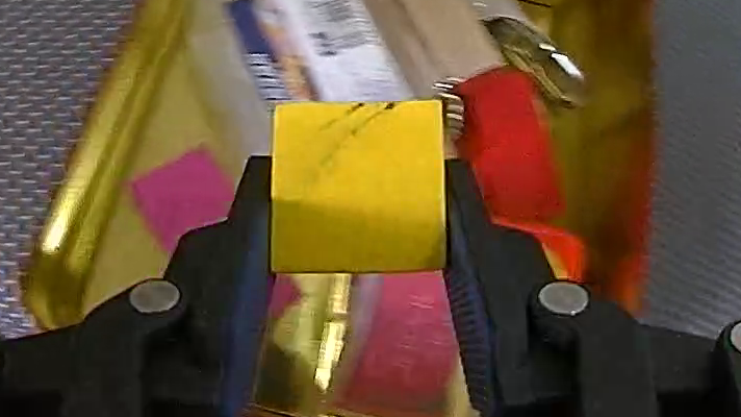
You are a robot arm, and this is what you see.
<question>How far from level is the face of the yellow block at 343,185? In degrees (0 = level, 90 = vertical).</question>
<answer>18°</answer>
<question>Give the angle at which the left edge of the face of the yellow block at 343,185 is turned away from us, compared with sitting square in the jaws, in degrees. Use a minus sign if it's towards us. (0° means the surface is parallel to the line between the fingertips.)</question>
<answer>2</answer>
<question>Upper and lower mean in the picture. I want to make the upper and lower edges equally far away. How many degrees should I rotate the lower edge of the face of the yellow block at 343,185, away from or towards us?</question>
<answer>turn it away from us by 3°</answer>
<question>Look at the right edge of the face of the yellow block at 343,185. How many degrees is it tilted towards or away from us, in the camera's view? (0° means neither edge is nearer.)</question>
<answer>towards by 3°</answer>
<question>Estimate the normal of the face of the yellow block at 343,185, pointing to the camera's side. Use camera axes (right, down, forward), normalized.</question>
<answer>[-0.01, -0.01, -1.00]</answer>
